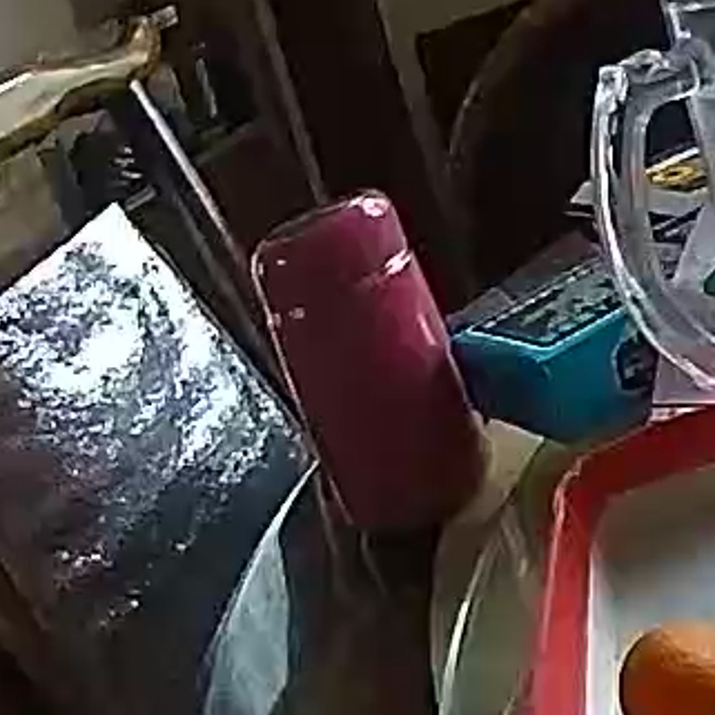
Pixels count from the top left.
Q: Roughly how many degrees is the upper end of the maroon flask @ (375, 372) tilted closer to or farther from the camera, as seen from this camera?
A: closer to the camera by 9 degrees
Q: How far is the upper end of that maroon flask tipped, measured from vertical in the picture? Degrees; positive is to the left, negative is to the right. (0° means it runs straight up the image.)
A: 20
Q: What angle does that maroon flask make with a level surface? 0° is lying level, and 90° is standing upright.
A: 82 degrees
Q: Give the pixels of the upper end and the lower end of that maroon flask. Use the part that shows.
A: (320, 207) and (437, 535)
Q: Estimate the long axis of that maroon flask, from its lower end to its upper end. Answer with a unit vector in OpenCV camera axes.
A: x=-0.38, y=-0.92, z=-0.13
